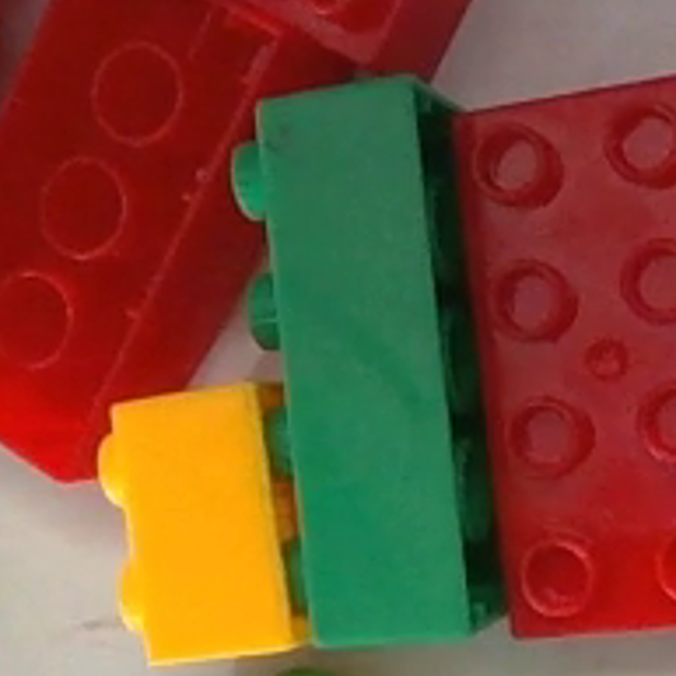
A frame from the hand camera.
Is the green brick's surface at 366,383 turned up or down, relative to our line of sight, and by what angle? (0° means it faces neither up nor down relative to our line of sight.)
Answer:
0 degrees.
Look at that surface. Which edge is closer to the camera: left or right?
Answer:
Right.
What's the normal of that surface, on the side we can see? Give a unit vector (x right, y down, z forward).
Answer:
x=-0.38, y=-0.03, z=-0.92
